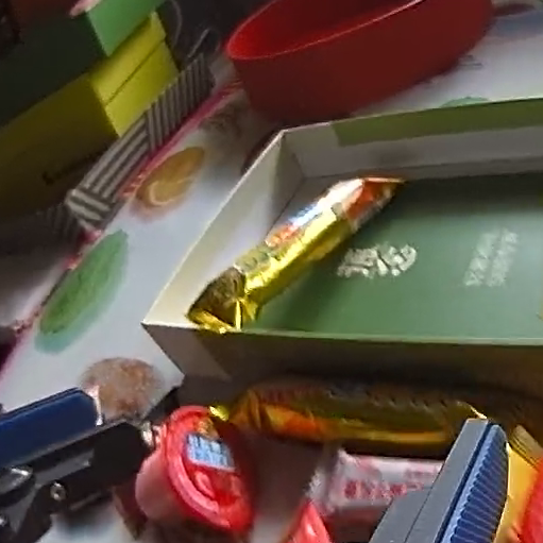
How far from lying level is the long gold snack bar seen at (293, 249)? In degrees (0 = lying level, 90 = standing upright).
12 degrees

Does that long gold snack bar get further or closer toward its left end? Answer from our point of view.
closer

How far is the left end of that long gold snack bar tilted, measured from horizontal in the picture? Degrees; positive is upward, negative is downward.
-39

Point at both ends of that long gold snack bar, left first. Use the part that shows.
(198, 330) and (393, 172)

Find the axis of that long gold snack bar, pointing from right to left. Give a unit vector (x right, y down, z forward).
(-0.69, 0.54, -0.48)

